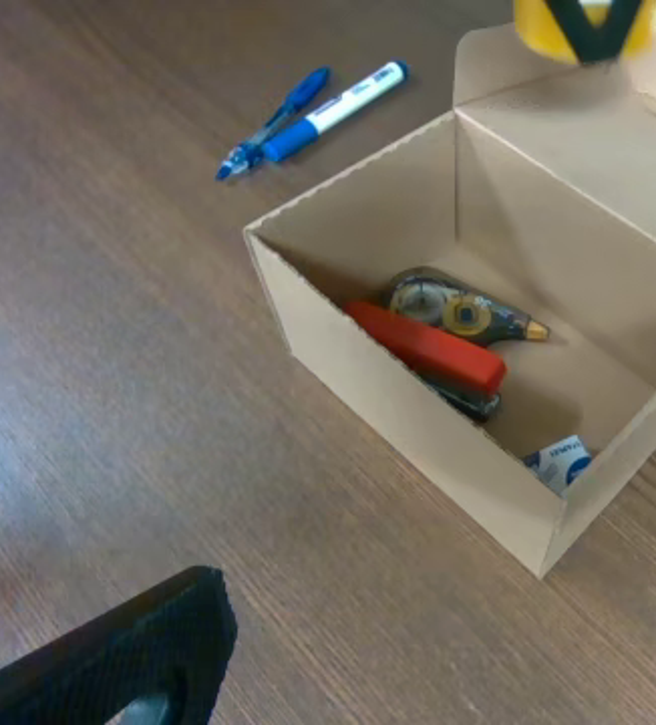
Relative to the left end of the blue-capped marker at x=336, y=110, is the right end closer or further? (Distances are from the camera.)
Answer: further
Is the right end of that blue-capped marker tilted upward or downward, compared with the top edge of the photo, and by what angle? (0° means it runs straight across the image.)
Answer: upward by 33°
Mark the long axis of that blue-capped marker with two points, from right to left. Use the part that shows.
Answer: x=406, y=65 and x=266, y=156
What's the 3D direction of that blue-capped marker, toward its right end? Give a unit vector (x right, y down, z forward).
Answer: (0.69, -0.66, 0.28)
